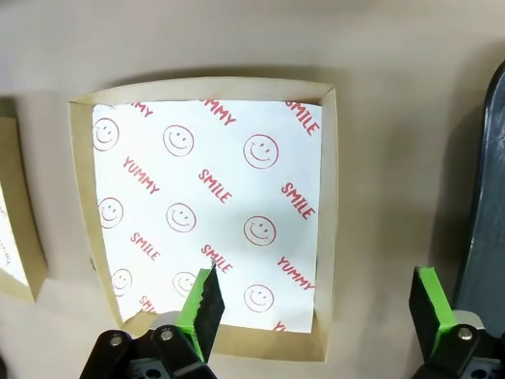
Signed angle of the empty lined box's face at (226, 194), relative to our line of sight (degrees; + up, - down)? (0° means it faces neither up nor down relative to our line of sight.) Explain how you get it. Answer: Normal (right, down, forward): [-0.23, 0.34, -0.91]
Result: -21
